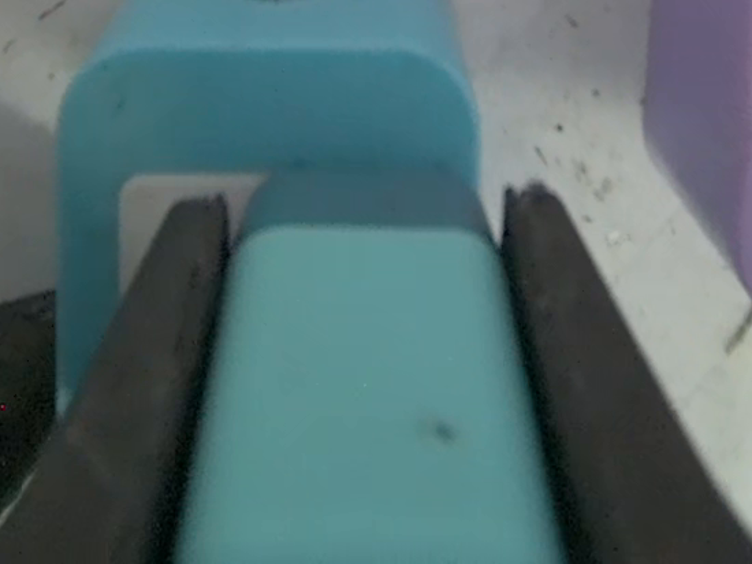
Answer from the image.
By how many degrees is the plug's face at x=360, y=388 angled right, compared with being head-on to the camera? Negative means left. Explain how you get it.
Normal (right, down, forward): x=0.00, y=-0.82, z=-0.58
Result: 0

